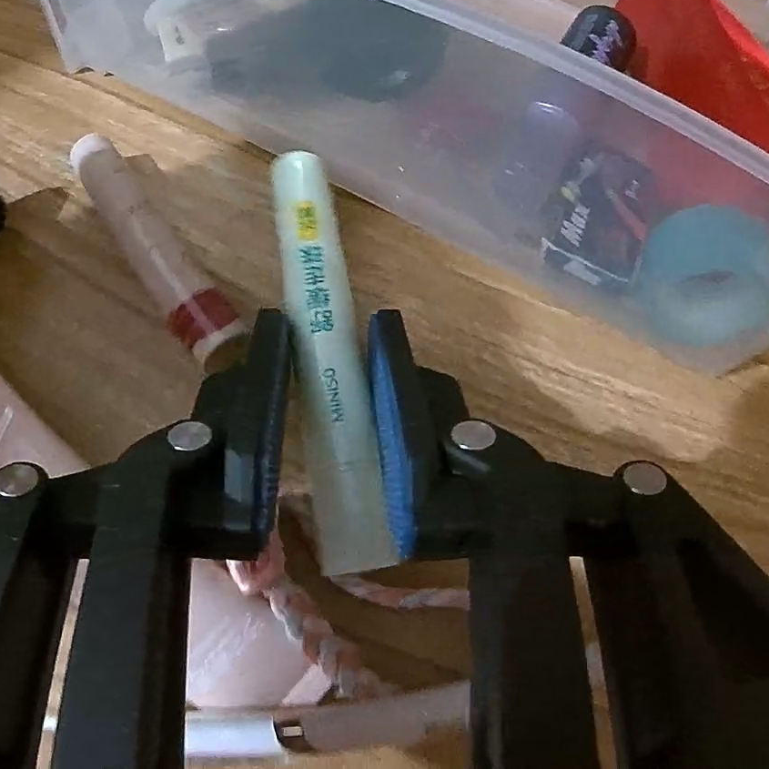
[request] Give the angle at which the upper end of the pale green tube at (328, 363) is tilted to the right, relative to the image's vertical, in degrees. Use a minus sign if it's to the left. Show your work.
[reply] Ends: upper (299, 151); lower (359, 571)
Result: -8
